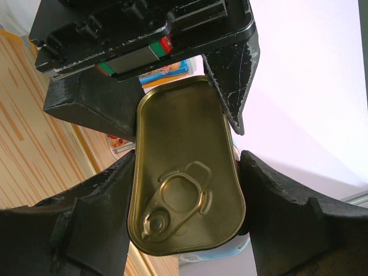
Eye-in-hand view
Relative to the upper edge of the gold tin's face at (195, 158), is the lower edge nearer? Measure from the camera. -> Yep.
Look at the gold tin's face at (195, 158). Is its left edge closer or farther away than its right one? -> Farther away.
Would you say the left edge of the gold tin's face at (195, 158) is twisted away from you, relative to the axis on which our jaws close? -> Yep.
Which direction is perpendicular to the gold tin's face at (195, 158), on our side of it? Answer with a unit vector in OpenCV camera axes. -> (-0.22, -0.48, -0.85)
